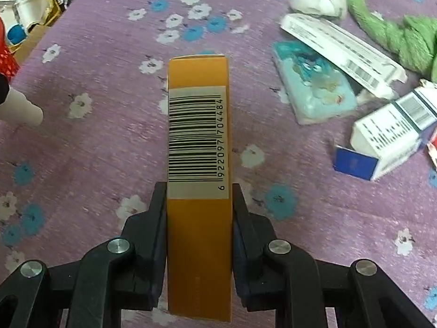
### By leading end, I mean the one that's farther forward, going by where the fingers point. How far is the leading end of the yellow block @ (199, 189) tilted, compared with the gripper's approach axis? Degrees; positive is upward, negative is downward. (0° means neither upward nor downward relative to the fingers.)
61

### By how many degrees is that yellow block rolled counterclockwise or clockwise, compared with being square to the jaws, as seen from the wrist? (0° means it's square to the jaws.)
0 degrees

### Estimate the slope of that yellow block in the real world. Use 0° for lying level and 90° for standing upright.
14 degrees

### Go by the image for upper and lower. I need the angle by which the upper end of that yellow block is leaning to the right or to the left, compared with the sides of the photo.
0 degrees

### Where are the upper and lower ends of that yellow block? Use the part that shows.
(198, 55) and (199, 322)

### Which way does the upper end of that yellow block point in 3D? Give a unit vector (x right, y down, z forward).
[-0.02, -1.00, 0.08]

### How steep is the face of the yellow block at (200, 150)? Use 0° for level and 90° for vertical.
13 degrees

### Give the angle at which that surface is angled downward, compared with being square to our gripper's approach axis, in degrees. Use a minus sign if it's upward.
-30

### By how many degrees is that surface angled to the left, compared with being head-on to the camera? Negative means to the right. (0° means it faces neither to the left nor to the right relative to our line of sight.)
7

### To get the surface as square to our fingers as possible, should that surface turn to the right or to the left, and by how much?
Turn it to the right by 10 degrees

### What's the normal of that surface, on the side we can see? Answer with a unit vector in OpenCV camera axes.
[-0.06, -0.10, -0.99]

